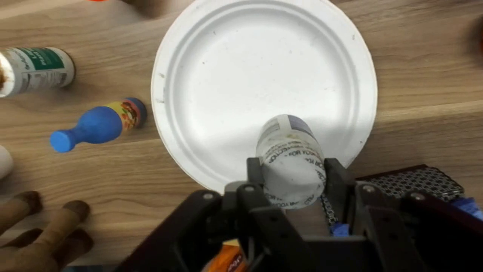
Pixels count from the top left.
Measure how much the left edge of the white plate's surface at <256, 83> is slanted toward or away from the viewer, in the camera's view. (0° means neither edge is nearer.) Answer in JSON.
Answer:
{"direction": "away", "degrees": 4}
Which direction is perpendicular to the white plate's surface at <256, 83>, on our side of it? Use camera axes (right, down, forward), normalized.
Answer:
(-0.12, 0.30, -0.94)
